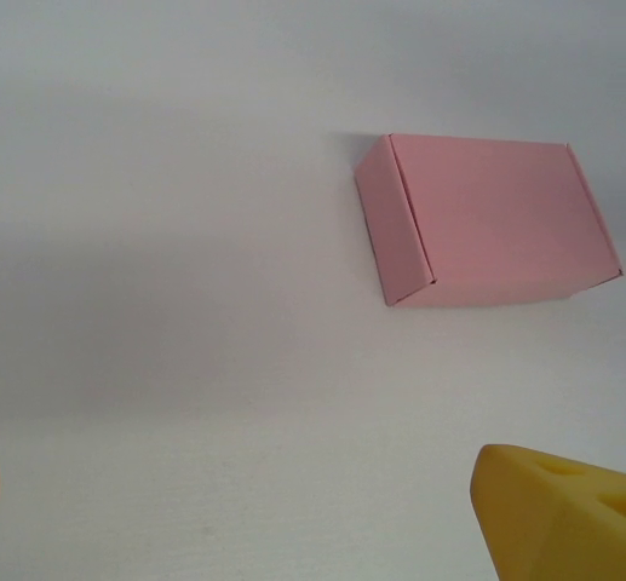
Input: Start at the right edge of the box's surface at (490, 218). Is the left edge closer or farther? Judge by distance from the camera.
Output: Closer
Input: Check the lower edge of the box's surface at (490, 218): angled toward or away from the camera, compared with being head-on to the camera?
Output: Toward the camera
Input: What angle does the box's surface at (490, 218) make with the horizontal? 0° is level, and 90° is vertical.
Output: 2°
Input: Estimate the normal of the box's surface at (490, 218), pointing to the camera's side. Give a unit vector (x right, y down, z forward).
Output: (0.39, -0.31, -0.87)
